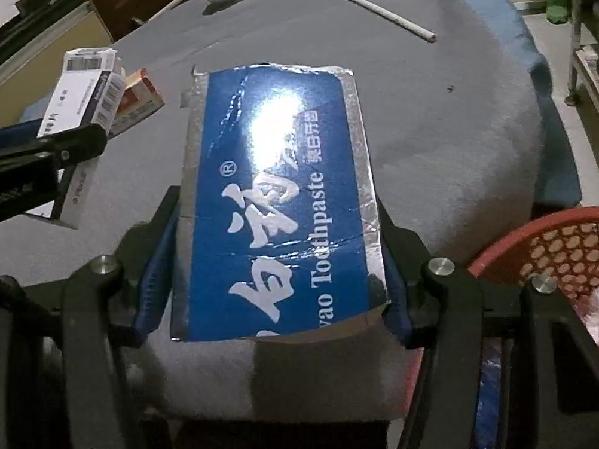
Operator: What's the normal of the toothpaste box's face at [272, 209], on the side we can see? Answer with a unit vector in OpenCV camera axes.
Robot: (0.04, -0.32, -0.95)
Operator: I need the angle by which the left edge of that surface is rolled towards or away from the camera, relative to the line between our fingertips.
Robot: 2 degrees away from the camera
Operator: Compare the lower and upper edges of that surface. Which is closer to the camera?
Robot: the lower edge
